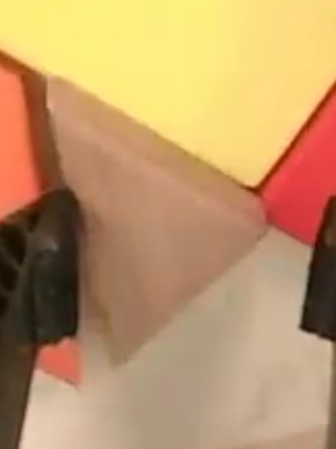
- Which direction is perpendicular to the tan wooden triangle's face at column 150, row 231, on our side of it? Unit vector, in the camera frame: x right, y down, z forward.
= [-0.03, 0.62, -0.79]
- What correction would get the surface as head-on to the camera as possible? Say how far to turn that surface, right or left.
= turn it right by 3 degrees
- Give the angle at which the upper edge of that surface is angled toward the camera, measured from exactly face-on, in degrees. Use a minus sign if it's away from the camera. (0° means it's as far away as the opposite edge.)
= 39
